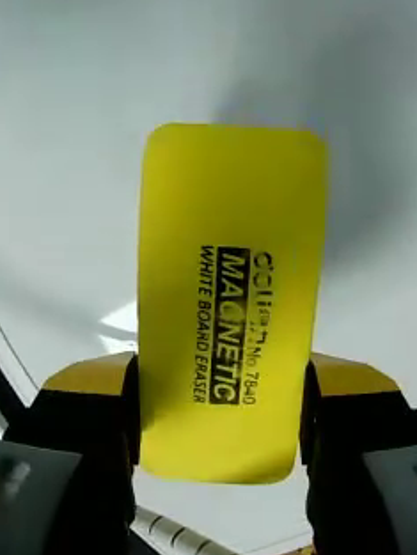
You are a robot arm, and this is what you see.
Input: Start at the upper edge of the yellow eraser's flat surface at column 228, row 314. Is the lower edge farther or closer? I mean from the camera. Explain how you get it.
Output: Normal (right, down, forward): [-0.02, 0.14, -0.99]
Result: farther
